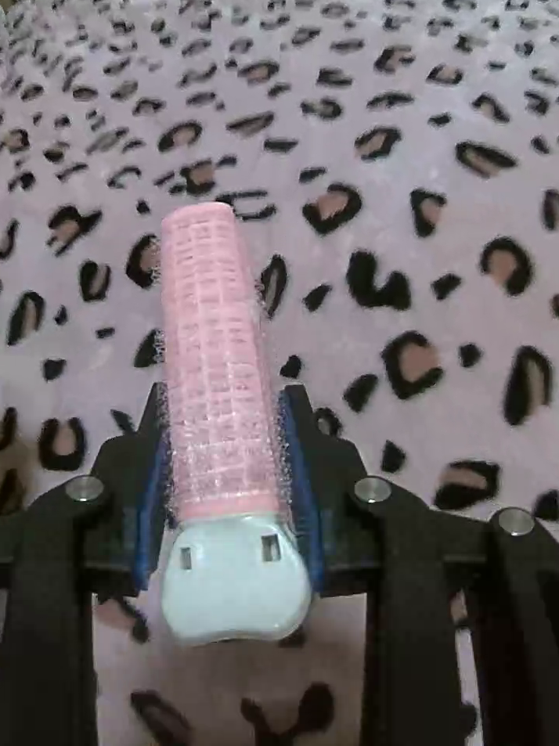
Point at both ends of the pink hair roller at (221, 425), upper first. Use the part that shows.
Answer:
(197, 204) and (248, 642)
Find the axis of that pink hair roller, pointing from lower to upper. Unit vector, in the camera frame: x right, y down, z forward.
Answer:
(-0.17, -0.90, 0.40)
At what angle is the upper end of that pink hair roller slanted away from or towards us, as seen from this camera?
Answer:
away from us by 23 deg
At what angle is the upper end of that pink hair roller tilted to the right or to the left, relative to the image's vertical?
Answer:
to the left by 7 deg
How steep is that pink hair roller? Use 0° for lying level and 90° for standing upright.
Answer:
2 deg
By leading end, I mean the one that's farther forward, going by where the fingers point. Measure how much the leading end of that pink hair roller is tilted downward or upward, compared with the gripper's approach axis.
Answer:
upward by 38 deg
